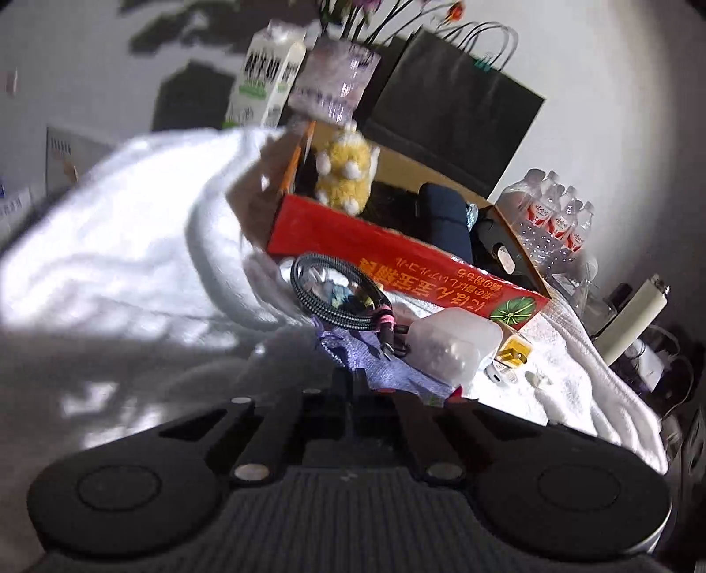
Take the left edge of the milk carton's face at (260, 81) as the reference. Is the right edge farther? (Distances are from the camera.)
No
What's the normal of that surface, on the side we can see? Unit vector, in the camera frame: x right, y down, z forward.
(-0.15, 0.52, -0.84)
